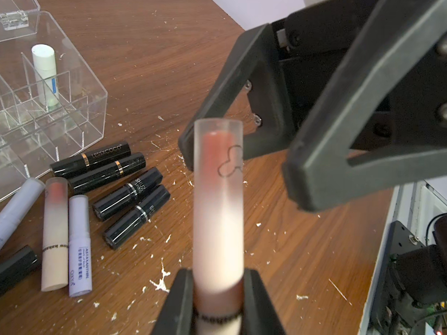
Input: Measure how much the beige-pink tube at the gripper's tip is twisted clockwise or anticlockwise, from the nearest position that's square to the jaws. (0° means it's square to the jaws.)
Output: 0°
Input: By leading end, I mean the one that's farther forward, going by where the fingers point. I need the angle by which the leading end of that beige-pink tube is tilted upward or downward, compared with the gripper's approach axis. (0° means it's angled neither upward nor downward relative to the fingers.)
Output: 53° up
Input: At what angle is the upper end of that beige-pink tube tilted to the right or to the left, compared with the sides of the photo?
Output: 1° left
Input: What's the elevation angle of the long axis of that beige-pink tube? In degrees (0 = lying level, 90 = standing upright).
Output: 27°
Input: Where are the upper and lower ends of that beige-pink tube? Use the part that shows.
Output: (216, 118) and (218, 334)
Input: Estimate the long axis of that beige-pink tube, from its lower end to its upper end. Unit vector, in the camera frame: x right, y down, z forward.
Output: (-0.01, -1.00, 0.05)
